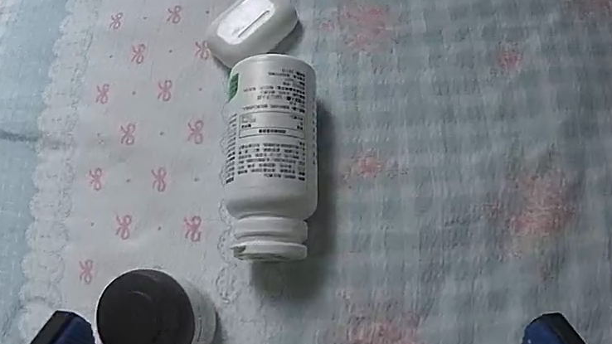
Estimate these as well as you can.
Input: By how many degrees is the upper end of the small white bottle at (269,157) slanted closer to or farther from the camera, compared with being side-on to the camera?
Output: farther by 14 degrees
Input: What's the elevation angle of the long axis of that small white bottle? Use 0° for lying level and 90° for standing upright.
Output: 6 degrees
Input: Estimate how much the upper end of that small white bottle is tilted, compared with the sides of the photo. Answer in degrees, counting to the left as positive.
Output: -1
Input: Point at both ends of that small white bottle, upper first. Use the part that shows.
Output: (272,54) and (267,260)
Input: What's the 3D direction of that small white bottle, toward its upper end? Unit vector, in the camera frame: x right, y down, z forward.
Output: x=0.01, y=-0.98, z=0.21
